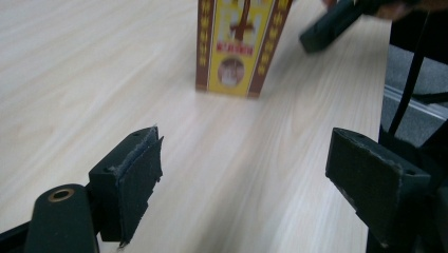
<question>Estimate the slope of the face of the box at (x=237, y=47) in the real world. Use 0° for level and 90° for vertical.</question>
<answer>84 deg.</answer>
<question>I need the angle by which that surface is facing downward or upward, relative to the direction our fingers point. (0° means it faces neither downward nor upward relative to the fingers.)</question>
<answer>Down by 32 deg.</answer>
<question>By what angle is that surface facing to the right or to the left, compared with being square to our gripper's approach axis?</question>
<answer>Left by 5 deg.</answer>
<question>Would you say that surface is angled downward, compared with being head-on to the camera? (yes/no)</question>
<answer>Yes.</answer>
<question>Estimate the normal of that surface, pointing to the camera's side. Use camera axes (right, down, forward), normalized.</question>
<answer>x=-0.07, y=0.76, z=-0.65</answer>
